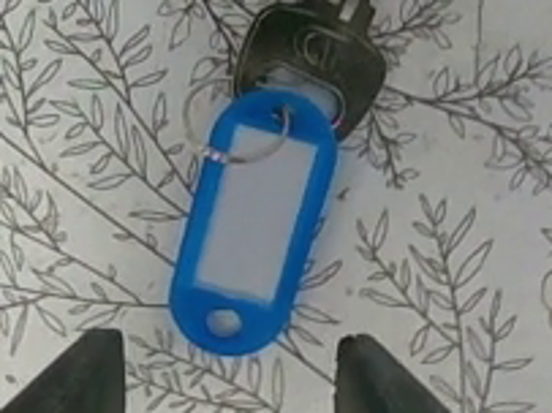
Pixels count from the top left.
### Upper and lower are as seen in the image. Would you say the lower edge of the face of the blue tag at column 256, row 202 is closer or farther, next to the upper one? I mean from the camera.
Farther.

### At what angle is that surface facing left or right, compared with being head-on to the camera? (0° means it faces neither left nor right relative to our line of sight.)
Left by 1°.

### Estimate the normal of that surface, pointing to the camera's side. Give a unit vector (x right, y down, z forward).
(0.01, 0.27, -0.96)

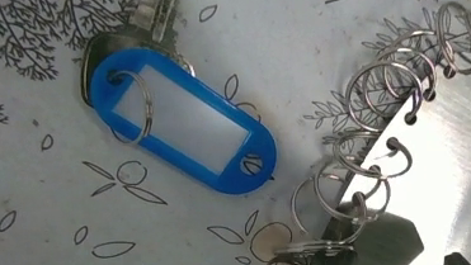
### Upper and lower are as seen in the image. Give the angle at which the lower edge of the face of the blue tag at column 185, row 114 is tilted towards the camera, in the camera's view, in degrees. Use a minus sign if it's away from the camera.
-6

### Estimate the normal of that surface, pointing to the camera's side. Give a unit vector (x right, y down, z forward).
(0.12, 0.13, -0.98)

